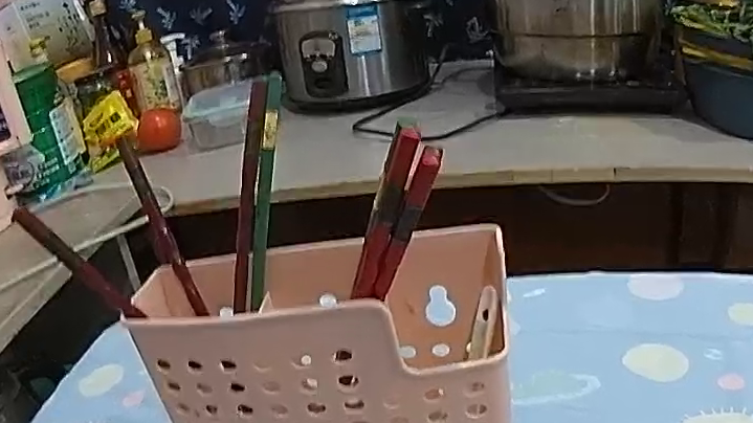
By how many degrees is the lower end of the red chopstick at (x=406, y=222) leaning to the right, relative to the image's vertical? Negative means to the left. -21
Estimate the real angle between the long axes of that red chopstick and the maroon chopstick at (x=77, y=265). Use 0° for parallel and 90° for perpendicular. 47 degrees.
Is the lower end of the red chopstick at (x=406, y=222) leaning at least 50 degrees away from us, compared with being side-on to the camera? No.
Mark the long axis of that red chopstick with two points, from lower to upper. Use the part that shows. (x=377, y=298) and (x=436, y=147)
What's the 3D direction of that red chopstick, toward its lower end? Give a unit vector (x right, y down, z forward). [-0.27, 0.78, 0.56]
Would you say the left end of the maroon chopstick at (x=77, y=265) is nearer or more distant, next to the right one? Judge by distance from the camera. Nearer.
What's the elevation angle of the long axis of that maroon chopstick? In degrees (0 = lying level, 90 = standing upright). 65 degrees.
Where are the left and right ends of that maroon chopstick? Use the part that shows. (x=14, y=208) and (x=141, y=322)
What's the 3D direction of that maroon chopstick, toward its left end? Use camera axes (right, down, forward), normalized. [-0.52, -0.69, -0.50]
